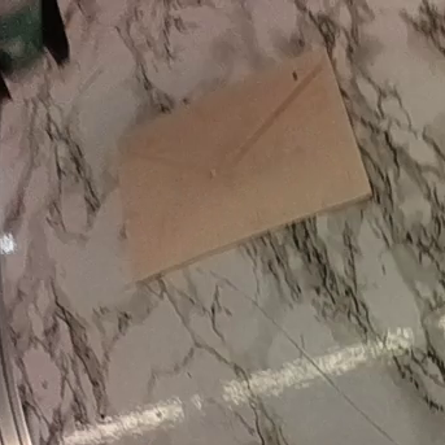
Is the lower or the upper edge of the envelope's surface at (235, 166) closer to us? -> Lower
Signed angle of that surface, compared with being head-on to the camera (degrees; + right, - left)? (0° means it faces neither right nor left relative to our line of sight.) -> -26
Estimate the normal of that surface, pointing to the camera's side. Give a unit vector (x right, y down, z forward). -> (-0.43, -0.26, -0.86)
